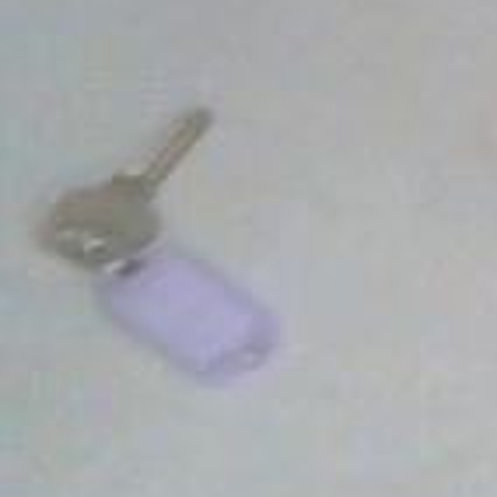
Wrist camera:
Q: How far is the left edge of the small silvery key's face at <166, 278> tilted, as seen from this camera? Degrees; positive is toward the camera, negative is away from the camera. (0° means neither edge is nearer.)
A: 0
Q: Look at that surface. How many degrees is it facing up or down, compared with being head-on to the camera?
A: up by 28°
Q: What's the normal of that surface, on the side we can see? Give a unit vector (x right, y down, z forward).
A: x=0.03, y=-0.48, z=-0.88
